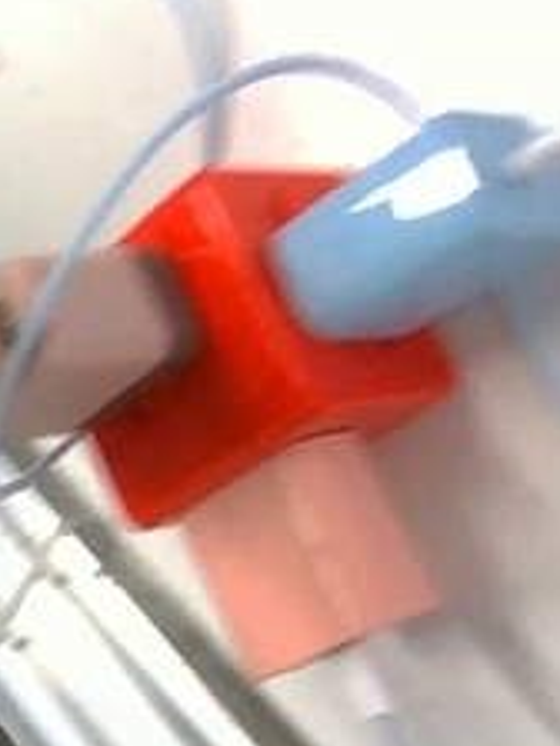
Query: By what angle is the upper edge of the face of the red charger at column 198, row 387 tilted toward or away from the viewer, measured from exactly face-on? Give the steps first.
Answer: Normal (right, down, forward): (-0.55, 0.09, -0.83)
Result: toward by 7°
